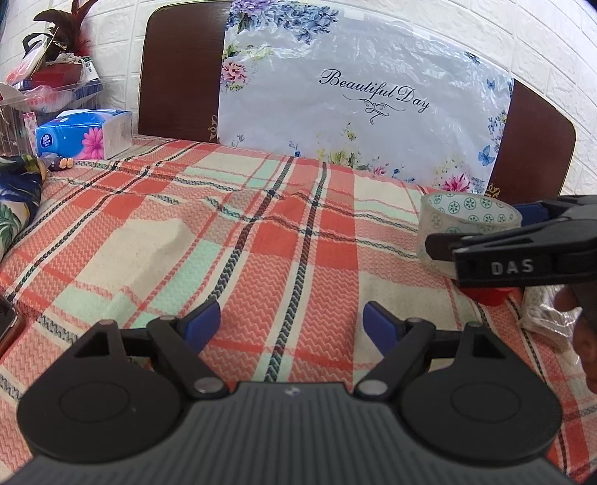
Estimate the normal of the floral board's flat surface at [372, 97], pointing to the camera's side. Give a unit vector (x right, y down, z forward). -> [-0.11, 0.51, -0.85]
